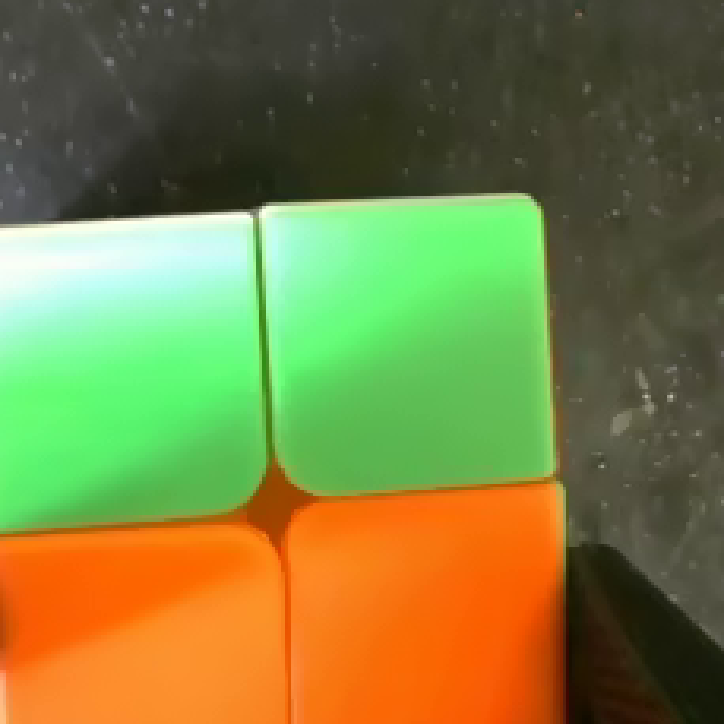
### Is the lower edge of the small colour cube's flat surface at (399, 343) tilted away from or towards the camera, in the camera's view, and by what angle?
away by 2°

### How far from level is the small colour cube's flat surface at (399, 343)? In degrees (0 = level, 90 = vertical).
3°

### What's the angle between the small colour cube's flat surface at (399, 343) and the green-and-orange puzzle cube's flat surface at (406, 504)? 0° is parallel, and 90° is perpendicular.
2°

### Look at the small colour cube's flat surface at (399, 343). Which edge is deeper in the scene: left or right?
right

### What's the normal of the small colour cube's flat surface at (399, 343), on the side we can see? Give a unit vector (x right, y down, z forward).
[0.18, 0.05, -0.98]

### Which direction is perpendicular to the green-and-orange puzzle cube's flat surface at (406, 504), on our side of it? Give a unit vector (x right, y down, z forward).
[0.16, 0.03, -0.99]

